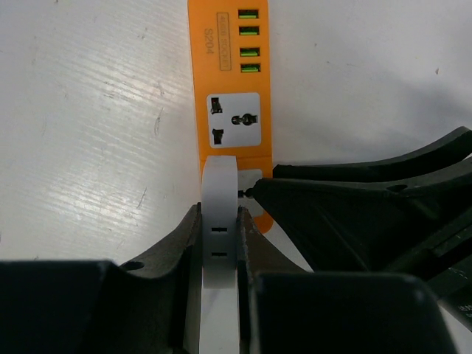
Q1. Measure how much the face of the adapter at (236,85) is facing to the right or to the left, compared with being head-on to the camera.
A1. To the right by 8 degrees.

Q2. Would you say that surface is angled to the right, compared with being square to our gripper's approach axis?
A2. Yes.

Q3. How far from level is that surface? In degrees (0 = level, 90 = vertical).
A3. 1 degree.

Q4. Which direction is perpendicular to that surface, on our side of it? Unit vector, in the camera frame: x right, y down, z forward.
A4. (0.14, 0.21, -0.97)

